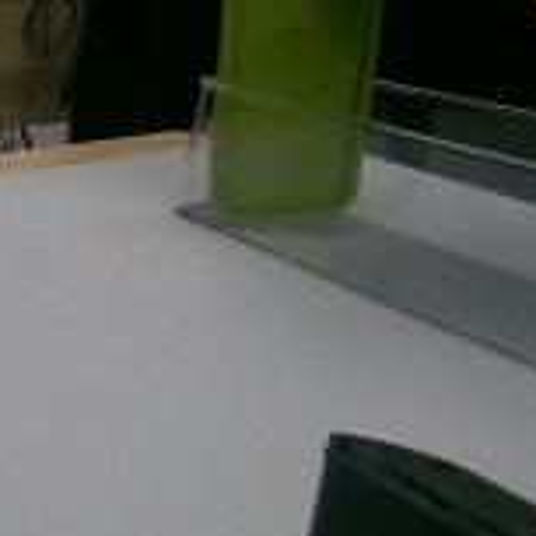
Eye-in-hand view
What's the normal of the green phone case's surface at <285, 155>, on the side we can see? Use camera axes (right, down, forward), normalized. (-0.53, 0.17, -0.83)
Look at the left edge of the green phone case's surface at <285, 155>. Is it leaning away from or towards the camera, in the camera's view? away from the camera
